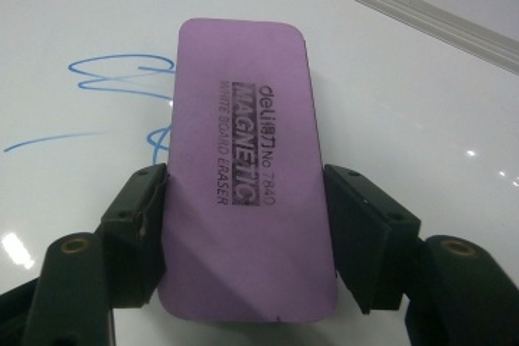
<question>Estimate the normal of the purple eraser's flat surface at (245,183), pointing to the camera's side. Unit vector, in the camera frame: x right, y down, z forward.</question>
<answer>(0.15, -0.35, -0.93)</answer>
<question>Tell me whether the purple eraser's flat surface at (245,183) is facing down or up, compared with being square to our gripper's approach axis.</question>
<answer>Up</answer>
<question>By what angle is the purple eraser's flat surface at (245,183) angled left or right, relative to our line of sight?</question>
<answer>7° right</answer>
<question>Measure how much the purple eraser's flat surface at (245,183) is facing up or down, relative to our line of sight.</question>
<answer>18° up</answer>
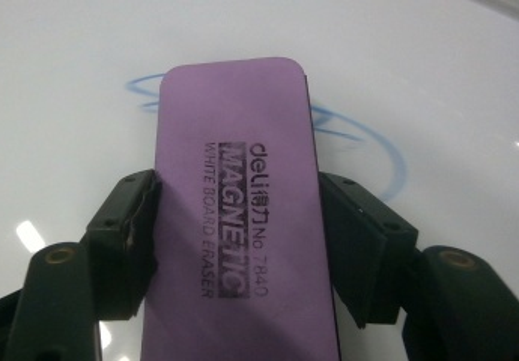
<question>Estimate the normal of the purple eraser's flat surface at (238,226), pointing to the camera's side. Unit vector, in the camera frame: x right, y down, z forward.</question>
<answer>(0.05, -0.31, -0.95)</answer>
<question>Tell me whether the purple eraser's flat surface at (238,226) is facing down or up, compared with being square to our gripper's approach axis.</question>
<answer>Up</answer>
